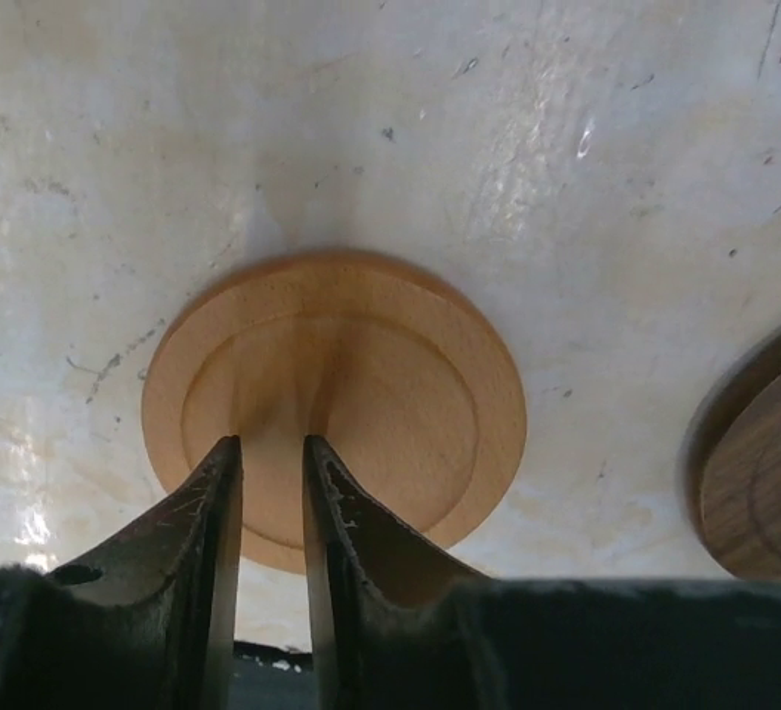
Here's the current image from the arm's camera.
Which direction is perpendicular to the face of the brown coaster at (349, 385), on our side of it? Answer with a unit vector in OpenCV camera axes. [0.02, 0.48, -0.88]
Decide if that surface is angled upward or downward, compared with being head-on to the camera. Downward
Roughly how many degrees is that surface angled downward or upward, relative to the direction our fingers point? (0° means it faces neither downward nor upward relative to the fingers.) Upward by 21 degrees
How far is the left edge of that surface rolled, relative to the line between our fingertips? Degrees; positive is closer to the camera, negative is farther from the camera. -7
